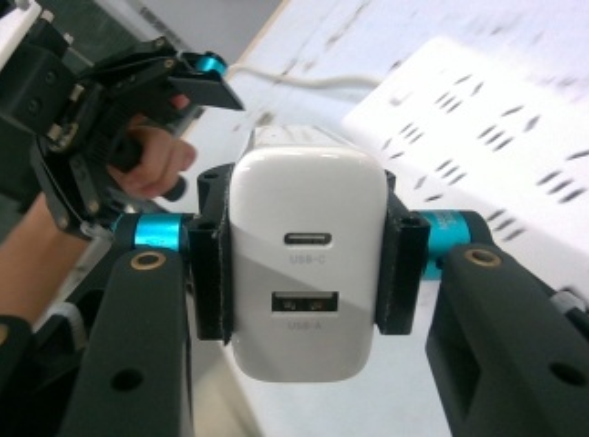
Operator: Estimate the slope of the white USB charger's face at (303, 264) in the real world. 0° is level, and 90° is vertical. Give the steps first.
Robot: Normal (right, down, forward): x=0.04, y=0.28, z=-0.96
Up: x=-0.63, y=-0.49, z=-0.61
Result: 65 deg
